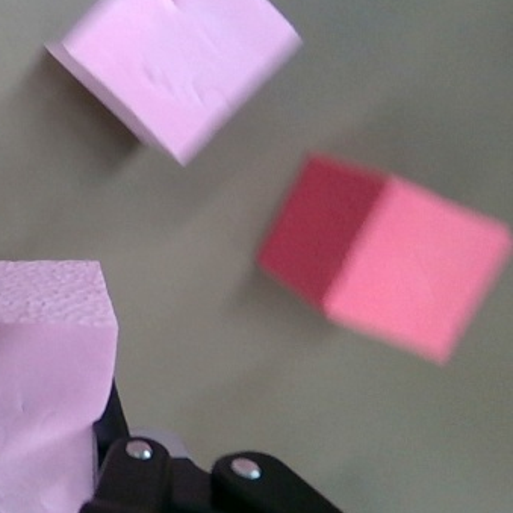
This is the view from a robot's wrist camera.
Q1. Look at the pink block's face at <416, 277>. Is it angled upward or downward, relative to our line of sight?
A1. Down.

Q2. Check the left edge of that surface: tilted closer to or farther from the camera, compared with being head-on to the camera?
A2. Closer.

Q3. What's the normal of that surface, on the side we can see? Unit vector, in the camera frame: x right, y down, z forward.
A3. [0.41, 0.33, -0.85]

